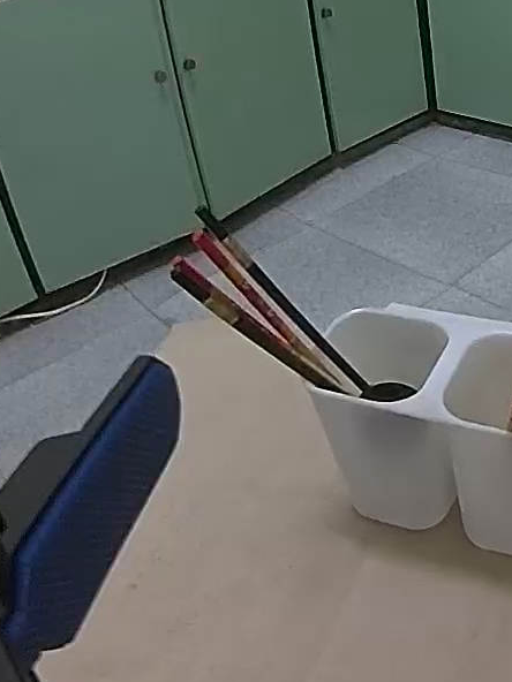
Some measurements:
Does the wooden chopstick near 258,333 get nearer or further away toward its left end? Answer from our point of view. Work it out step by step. Ends: left 172,264; right 347,399
Axis, right to left (right, down, forward): [-0.67, -0.50, -0.55]
Result: Nearer.
